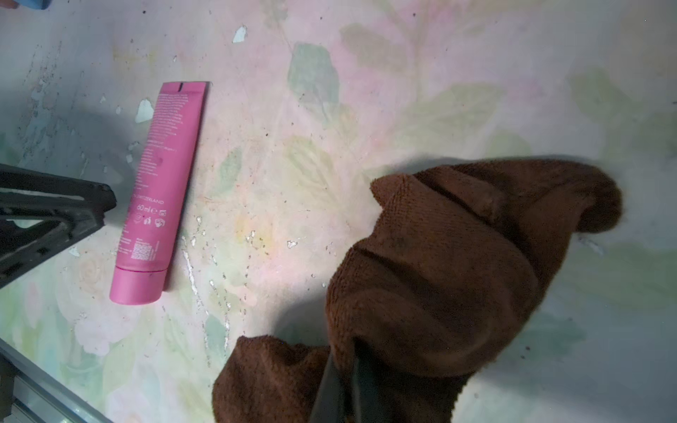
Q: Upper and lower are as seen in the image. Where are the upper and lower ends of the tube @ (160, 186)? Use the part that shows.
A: (187, 73) and (133, 304)
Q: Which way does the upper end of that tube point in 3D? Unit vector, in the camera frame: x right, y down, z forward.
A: (0.22, -0.97, 0.06)
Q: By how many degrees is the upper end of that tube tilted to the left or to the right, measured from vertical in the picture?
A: 13° right
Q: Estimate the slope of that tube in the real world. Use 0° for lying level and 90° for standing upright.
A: 6°
